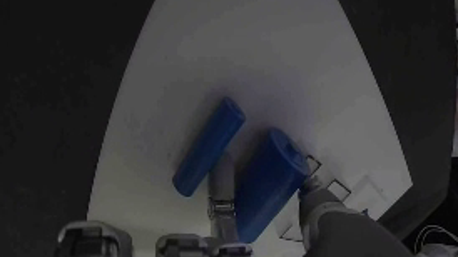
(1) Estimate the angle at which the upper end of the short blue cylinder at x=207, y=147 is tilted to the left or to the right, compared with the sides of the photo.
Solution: right by 33 degrees
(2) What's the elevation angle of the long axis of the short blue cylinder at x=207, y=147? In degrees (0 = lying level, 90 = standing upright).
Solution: 1 degree
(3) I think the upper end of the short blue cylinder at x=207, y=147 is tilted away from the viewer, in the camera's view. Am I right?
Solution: no
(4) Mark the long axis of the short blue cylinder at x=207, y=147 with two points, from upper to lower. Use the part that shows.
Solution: x=237, y=104 and x=179, y=191
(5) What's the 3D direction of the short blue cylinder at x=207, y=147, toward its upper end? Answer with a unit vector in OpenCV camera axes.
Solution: (0.63, -0.72, -0.28)
